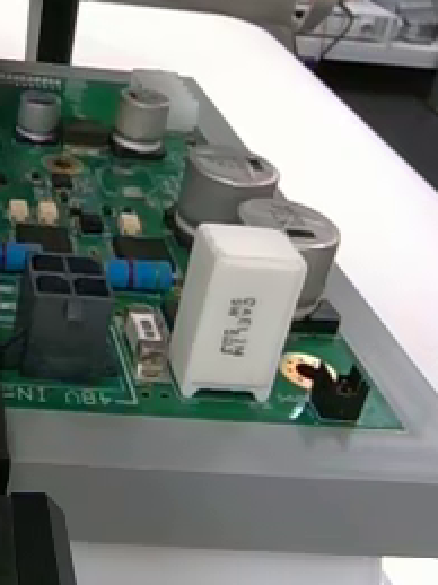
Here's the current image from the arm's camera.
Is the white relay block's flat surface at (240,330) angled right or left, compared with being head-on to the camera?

Right

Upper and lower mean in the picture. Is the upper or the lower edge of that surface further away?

Lower

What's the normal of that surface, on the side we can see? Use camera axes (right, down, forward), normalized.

[0.27, 0.48, -0.84]

